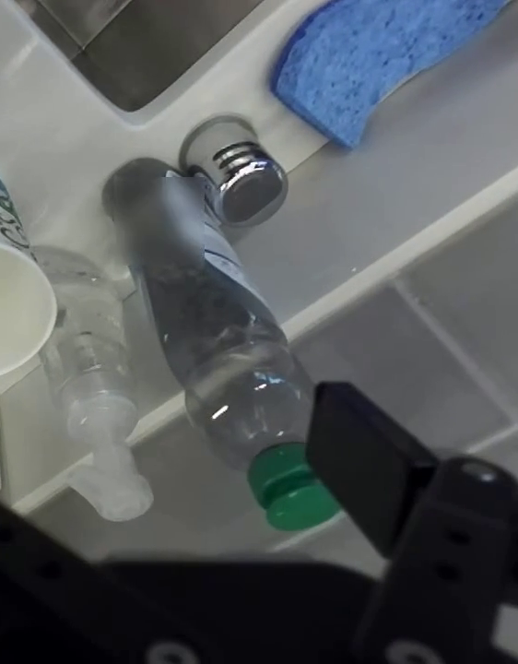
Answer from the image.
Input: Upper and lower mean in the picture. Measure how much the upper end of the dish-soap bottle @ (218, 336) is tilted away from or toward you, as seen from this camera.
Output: Away by 33 degrees
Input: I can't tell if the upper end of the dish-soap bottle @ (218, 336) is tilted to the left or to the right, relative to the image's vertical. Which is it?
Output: Left
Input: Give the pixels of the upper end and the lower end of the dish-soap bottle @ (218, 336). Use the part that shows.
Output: (139, 157) and (304, 528)
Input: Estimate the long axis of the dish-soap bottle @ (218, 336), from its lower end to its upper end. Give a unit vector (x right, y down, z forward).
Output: (-0.36, -0.79, 0.49)
